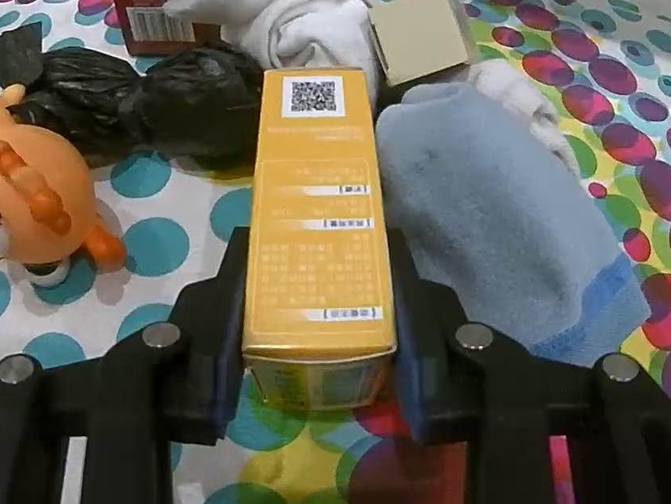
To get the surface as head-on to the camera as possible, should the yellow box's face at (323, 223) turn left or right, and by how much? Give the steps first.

Normal (right, down, forward): (-0.01, -0.50, -0.87)
Result: turn it right by 2°

